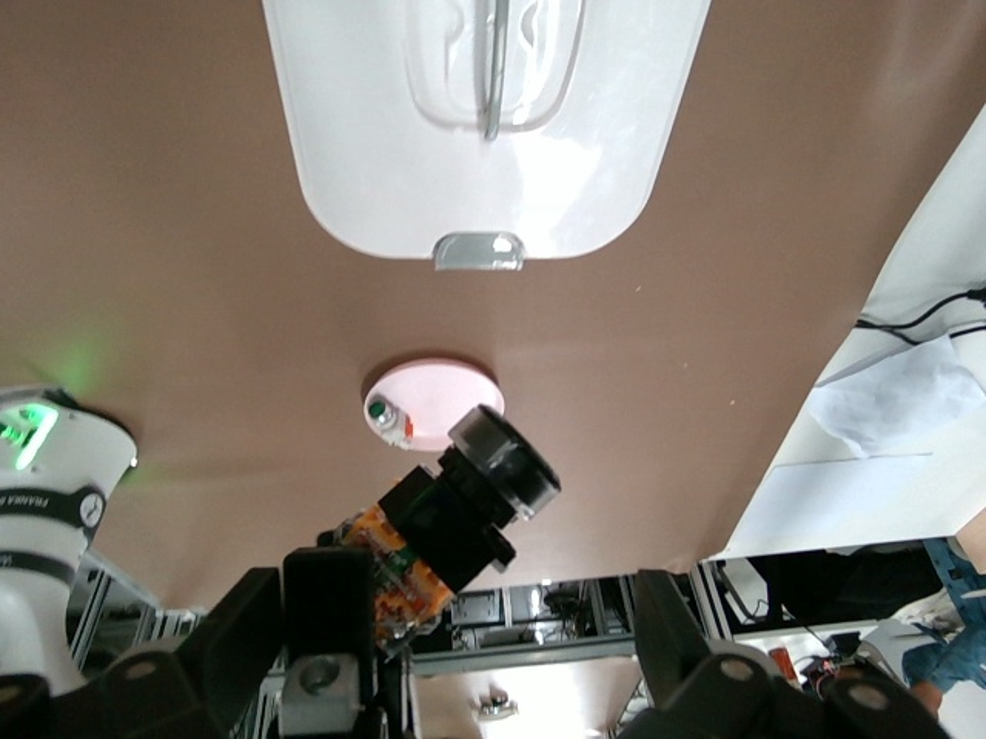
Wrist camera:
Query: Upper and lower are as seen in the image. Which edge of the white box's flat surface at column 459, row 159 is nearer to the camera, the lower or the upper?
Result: upper
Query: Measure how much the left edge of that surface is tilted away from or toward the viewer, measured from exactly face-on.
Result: toward by 2 degrees
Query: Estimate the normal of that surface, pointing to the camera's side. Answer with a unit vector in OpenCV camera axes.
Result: (0.08, 0.73, -0.68)
